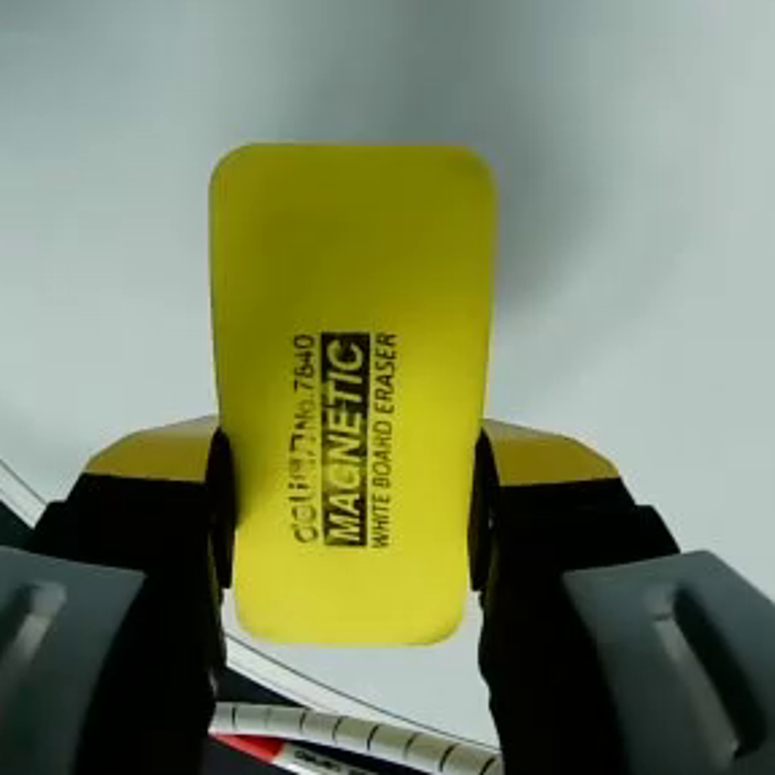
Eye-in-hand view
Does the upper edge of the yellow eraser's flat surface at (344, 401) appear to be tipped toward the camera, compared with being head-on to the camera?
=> Yes.
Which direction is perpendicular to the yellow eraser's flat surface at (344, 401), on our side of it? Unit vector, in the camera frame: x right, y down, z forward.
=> (0.05, 0.32, -0.95)
